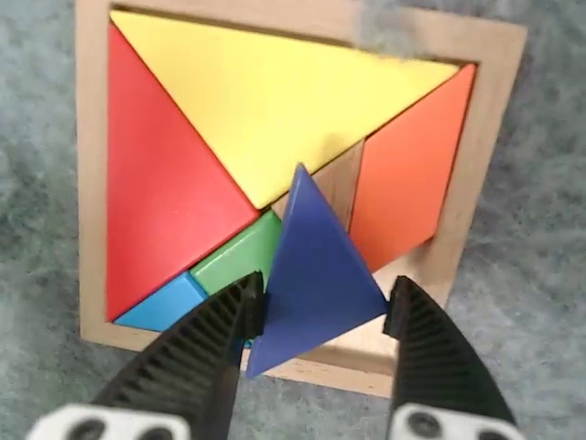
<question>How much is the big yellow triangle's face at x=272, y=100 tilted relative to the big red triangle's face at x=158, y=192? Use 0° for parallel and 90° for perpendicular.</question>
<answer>2°</answer>
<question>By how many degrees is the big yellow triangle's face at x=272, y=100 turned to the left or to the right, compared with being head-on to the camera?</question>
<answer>10° to the left</answer>
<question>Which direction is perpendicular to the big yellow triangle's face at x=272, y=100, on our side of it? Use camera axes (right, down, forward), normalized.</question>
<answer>(-0.12, 0.27, -0.96)</answer>
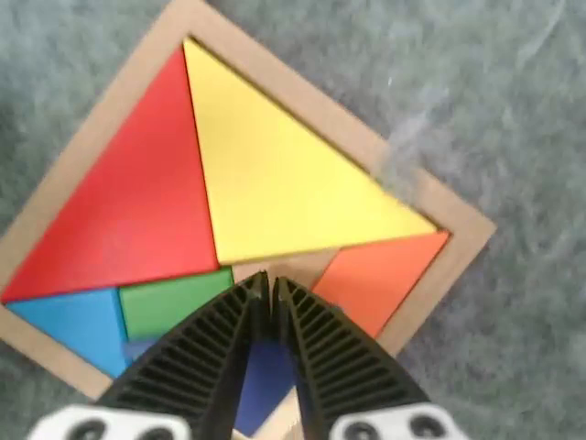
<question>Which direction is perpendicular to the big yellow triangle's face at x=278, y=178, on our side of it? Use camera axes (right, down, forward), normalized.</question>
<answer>(0.02, 0.05, -1.00)</answer>
